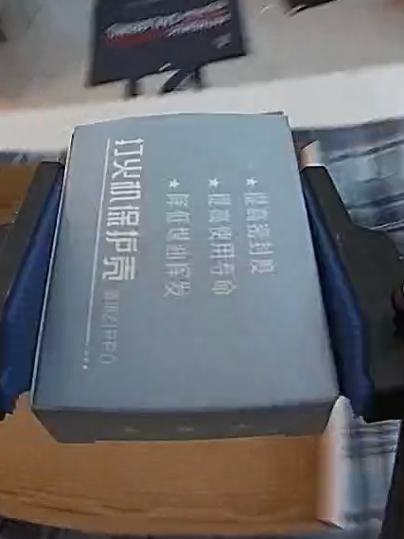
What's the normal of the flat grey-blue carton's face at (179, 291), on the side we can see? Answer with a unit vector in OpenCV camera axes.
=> (-0.02, -0.50, -0.87)
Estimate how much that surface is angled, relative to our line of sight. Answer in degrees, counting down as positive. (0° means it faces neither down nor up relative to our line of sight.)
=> -28
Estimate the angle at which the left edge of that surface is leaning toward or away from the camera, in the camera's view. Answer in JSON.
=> {"direction": "away", "degrees": 3}
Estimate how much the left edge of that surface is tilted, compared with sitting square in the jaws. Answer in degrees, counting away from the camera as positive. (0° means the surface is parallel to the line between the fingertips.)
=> 3
